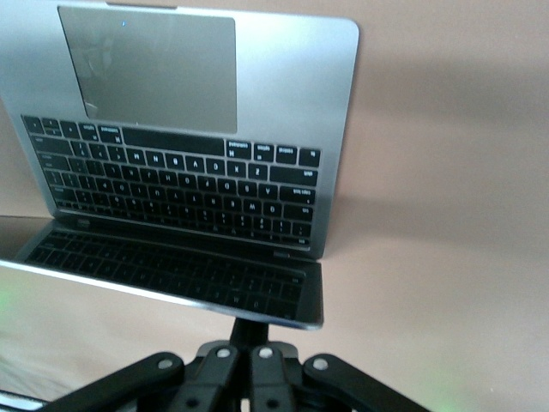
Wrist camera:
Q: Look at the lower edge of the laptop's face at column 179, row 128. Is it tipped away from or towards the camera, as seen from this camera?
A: away from the camera
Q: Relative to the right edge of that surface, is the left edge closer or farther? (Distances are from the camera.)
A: farther
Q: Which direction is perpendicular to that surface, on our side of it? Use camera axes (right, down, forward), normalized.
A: (-0.19, 0.53, -0.83)
